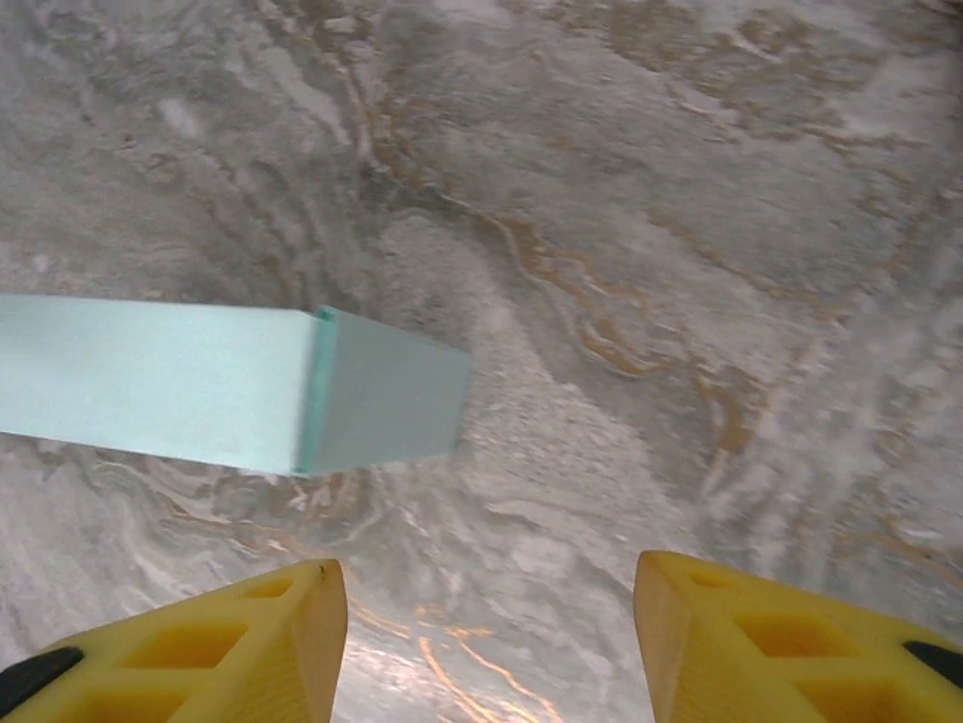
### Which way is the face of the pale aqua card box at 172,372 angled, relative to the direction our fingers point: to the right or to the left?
Left.

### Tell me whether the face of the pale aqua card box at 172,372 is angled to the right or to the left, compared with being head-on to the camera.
Left.

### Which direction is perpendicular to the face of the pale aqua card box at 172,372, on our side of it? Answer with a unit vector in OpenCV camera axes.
[-0.31, -0.09, -0.95]

